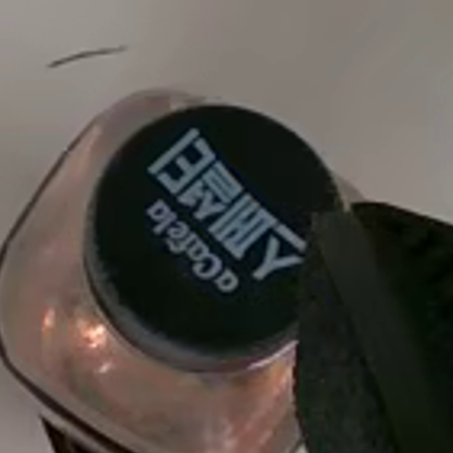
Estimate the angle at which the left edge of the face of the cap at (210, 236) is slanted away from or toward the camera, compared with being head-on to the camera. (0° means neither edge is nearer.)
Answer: Toward the camera by 7 degrees
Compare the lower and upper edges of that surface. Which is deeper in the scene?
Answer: The upper edge
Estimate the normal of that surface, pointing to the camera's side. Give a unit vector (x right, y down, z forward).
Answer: x=0.13, y=-0.21, z=-0.97
